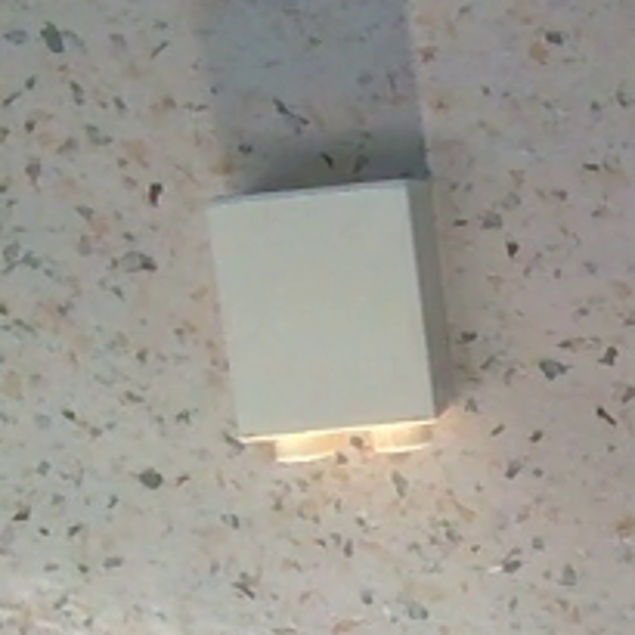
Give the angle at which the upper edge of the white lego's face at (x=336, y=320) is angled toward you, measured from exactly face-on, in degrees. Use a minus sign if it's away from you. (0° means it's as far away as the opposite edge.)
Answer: 6
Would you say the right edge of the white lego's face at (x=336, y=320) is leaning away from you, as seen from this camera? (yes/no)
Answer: No.
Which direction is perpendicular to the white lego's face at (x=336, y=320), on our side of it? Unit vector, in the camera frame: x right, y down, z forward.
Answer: (-0.29, 0.10, -0.95)
